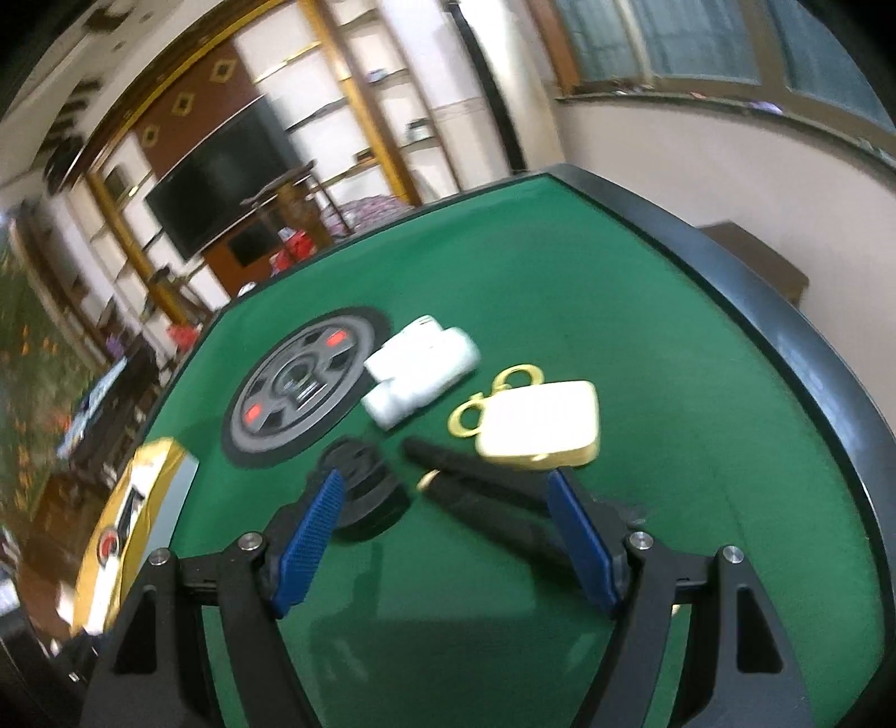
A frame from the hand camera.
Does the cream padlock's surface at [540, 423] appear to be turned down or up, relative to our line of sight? up
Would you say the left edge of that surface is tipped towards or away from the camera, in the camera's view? away from the camera
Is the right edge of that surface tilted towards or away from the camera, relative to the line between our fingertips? towards the camera
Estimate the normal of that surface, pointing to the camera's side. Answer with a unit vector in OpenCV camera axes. (-0.42, -0.67, -0.62)
